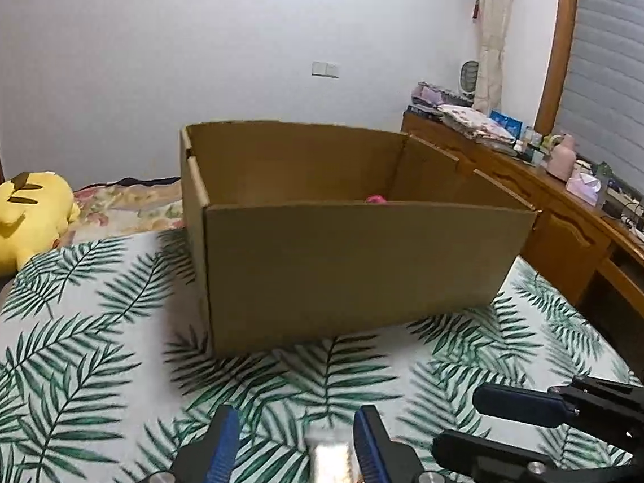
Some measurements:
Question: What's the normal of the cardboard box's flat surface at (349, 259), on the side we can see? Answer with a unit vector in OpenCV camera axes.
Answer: [0.38, 0.55, -0.74]

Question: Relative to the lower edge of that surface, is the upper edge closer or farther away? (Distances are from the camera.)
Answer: Closer.

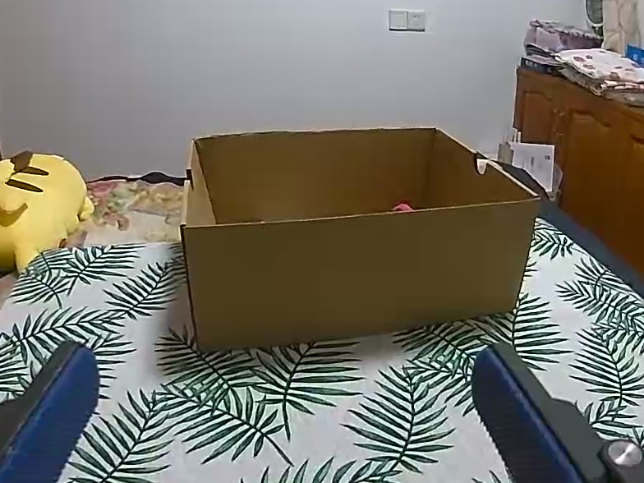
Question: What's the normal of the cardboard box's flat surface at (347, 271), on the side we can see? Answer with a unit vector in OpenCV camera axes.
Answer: [0.21, 0.51, -0.84]

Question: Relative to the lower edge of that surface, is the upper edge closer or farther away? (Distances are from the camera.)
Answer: Closer.

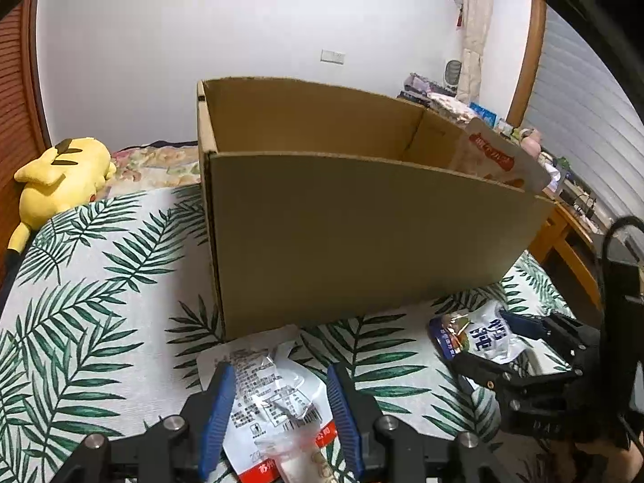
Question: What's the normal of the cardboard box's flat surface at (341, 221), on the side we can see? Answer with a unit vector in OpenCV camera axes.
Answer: [0.34, 0.68, -0.65]

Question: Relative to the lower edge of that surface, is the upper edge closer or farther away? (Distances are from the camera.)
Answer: Closer.

